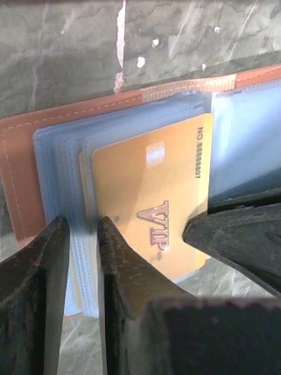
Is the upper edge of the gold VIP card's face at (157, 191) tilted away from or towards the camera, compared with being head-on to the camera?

Towards.

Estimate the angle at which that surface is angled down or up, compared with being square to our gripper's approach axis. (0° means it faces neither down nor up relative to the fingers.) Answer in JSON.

{"direction": "up", "degrees": 24}

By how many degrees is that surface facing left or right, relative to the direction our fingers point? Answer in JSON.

{"direction": "right", "degrees": 24}

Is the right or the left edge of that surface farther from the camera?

Right.

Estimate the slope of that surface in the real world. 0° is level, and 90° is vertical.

3 degrees.

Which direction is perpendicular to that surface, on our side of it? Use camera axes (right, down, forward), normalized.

[0.46, 0.45, -0.77]

